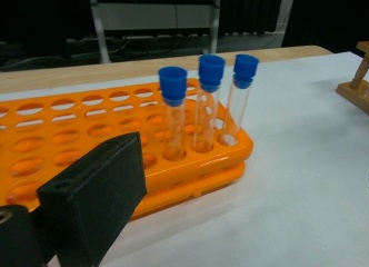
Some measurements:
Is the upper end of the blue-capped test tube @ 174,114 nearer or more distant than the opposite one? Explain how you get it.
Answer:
Ends: upper 173,67; lower 175,160
Axis, lower to upper (right, down, forward): (0.01, -0.70, -0.72)
Result: Nearer.
